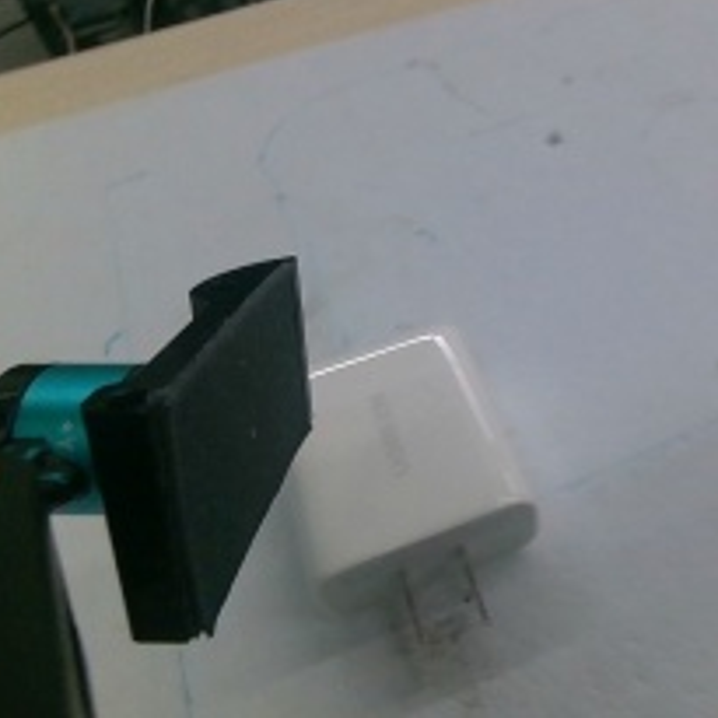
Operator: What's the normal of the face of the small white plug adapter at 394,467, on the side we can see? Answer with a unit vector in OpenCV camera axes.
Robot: [-0.17, -0.56, -0.81]
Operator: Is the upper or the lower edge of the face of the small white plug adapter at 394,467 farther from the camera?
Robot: upper
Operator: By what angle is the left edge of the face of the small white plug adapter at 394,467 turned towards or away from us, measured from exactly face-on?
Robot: away by 9 degrees
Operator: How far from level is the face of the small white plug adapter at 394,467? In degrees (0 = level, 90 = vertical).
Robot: 2 degrees
